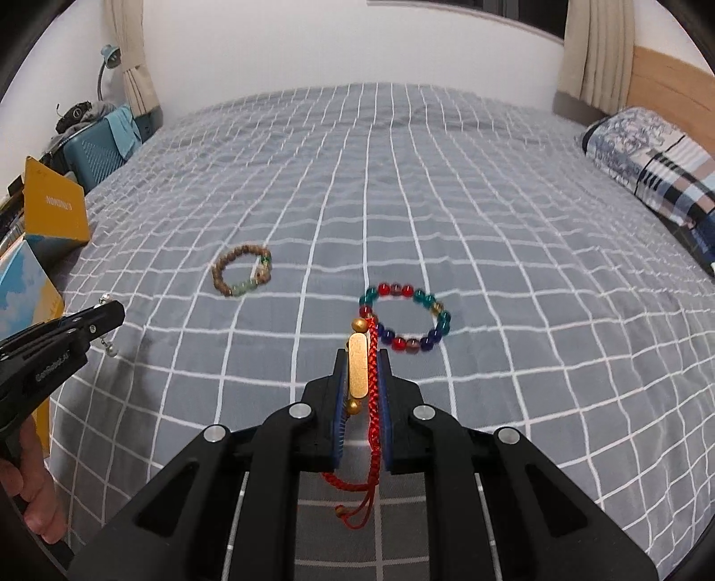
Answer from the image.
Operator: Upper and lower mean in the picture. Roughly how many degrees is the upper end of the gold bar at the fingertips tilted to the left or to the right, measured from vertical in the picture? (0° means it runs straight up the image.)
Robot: 1 degree left
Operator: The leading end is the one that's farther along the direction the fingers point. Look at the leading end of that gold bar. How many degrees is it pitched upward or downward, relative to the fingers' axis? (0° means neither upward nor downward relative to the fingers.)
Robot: 35 degrees up
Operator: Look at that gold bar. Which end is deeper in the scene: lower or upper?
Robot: upper
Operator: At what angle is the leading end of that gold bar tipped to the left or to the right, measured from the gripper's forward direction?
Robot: 1 degree left
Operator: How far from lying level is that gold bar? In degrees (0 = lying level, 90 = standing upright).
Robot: 3 degrees
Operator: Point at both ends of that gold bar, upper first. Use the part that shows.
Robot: (357,333) and (358,398)
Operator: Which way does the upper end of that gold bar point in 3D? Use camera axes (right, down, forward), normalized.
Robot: [0.00, -0.76, 0.65]
